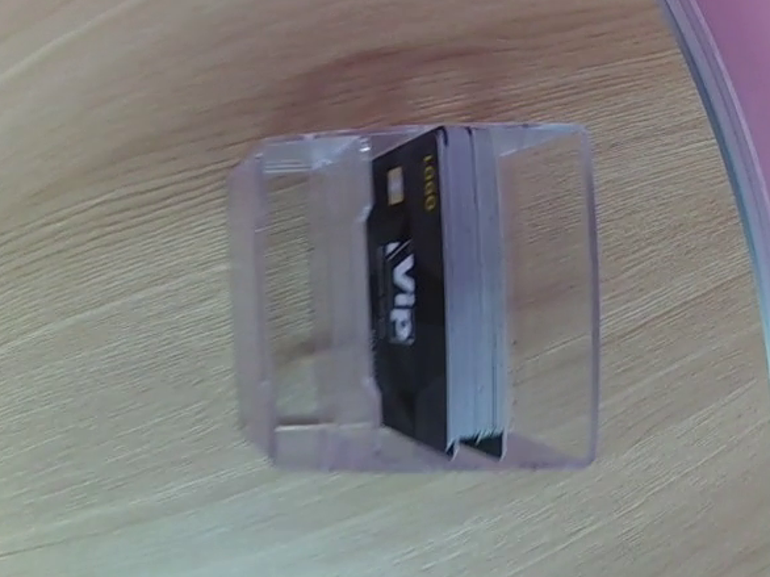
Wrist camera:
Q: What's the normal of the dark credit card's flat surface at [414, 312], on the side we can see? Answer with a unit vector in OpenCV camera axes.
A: x=-0.86, y=0.05, z=-0.51
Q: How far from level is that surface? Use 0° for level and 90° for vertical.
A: 64°
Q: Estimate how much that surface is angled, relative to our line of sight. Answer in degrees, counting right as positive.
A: -56
